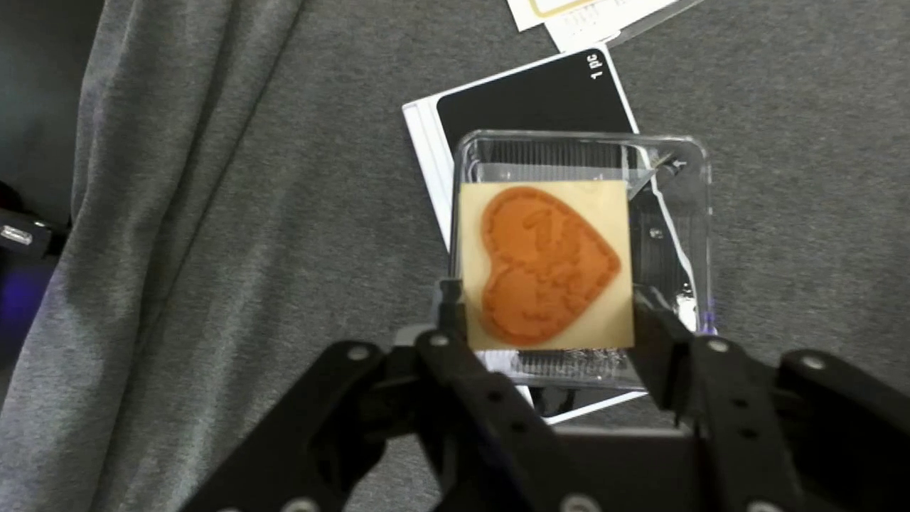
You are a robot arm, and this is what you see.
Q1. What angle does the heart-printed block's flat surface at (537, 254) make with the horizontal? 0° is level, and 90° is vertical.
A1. 5°.

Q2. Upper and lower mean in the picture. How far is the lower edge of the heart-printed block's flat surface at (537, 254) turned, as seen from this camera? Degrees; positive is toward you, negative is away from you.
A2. 5

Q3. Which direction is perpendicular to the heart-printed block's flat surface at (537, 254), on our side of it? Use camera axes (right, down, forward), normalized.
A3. (0.04, -0.08, -1.00)

